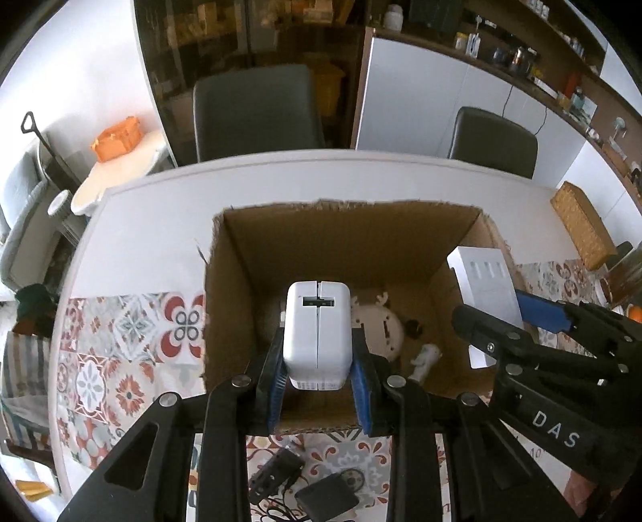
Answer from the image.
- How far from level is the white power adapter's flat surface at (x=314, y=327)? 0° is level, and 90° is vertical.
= 0°.
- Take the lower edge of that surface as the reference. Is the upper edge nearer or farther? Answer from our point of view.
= Farther.
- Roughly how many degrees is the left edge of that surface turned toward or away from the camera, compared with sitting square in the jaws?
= 1° toward.
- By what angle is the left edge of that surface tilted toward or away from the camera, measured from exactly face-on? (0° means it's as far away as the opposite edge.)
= 1° toward.
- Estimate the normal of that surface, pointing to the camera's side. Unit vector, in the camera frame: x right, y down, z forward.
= x=0.04, y=-0.53, z=-0.85
